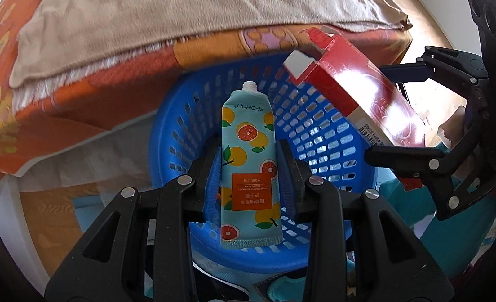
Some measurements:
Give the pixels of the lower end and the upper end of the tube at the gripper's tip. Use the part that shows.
(253, 248) and (246, 81)

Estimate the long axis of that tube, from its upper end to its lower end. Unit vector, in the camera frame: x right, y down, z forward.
[0.04, 0.98, -0.17]

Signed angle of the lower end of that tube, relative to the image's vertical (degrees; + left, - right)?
-2

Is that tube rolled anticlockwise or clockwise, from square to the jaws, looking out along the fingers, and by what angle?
3° anticlockwise.

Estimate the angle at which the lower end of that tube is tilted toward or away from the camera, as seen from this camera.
6° toward the camera.

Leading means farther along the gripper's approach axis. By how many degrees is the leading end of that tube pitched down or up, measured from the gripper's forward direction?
48° up.

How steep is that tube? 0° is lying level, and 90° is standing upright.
6°.

